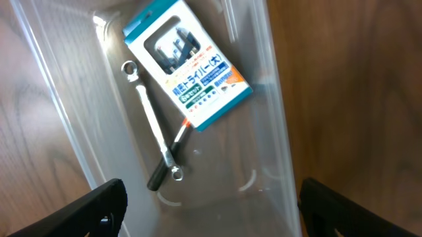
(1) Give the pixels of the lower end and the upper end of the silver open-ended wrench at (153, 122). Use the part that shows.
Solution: (177, 181) and (129, 60)
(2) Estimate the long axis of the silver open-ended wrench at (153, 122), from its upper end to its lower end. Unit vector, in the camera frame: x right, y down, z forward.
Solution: (0.32, 0.93, 0.18)
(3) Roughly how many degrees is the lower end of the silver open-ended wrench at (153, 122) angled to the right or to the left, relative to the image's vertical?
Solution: 22° to the right
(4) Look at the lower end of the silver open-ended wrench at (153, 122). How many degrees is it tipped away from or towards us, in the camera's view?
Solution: 7° away from us
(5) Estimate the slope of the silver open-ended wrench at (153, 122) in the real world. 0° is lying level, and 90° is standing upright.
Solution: 5°
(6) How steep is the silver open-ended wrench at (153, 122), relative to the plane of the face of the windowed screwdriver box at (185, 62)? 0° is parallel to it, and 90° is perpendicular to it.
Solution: 2°
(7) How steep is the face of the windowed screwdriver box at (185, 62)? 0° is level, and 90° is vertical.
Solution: 7°
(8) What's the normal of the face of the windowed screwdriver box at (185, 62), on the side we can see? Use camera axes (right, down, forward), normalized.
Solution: (-0.06, 0.25, -0.97)
